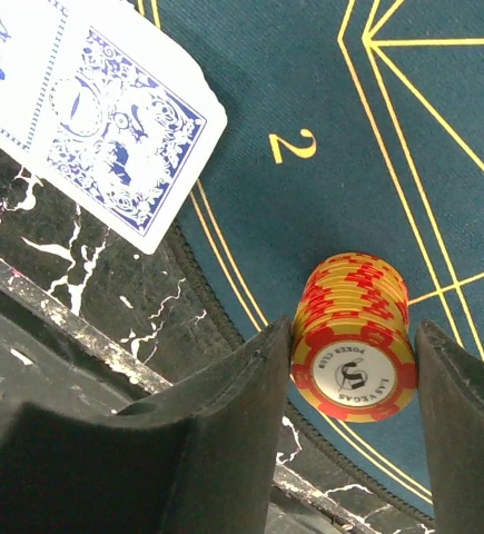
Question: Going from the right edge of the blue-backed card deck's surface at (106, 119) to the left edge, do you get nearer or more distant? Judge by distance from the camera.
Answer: More distant.

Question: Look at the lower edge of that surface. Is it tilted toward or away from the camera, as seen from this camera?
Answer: Away.

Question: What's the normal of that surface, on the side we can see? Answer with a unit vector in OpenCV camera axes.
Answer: (-0.40, 0.44, -0.80)

